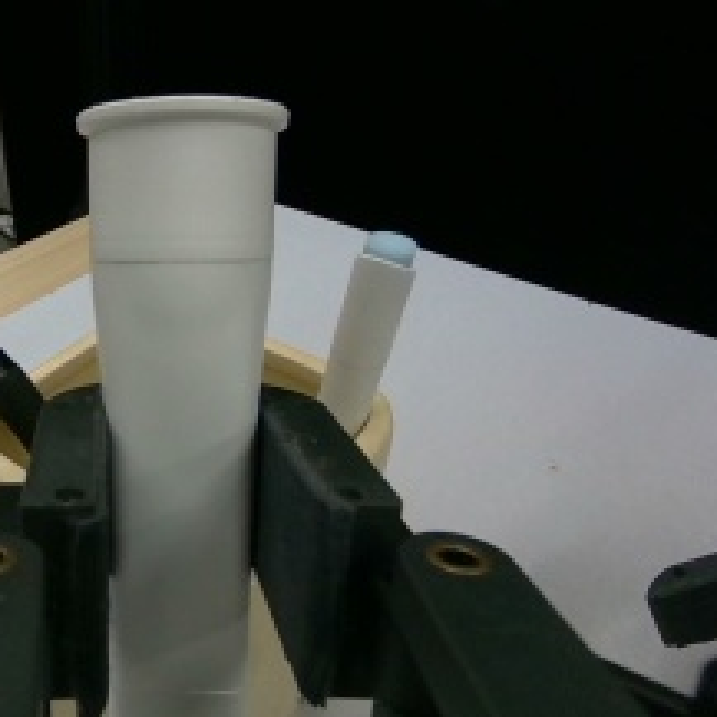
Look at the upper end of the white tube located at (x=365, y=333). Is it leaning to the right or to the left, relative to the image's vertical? Right.
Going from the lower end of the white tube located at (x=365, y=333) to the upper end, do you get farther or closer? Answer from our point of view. Closer.
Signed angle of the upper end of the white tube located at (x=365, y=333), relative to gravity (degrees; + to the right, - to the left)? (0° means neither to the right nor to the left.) 3
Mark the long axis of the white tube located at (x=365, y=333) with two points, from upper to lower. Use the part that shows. (x=392, y=232) and (x=338, y=431)
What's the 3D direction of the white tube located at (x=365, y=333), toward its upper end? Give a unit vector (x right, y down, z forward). x=0.21, y=-0.82, z=-0.53
